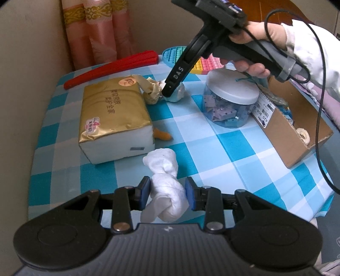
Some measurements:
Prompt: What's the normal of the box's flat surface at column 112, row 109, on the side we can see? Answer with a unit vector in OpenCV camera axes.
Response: [0.06, -0.61, -0.79]

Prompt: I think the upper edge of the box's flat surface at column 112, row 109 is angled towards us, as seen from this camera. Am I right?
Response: Nope

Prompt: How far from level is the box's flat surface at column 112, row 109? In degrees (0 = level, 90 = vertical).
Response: 1°

